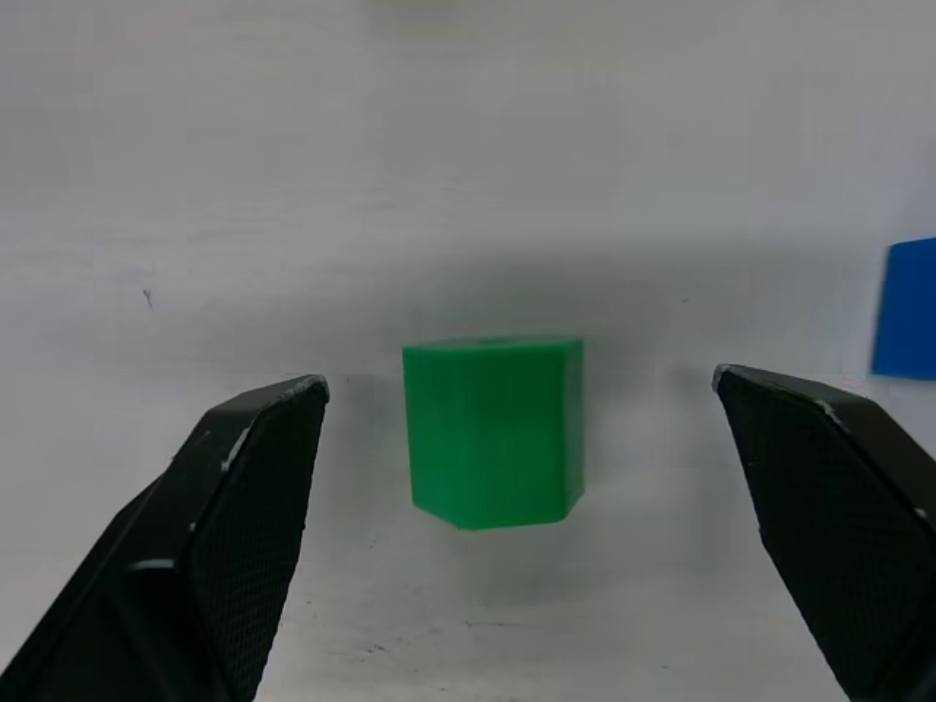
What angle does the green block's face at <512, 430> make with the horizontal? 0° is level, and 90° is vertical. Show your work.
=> Normal (right, down, forward): x=0.09, y=0.07, z=-0.99
Up: x=0.09, y=0.07, z=-0.99
Result: 0 degrees.
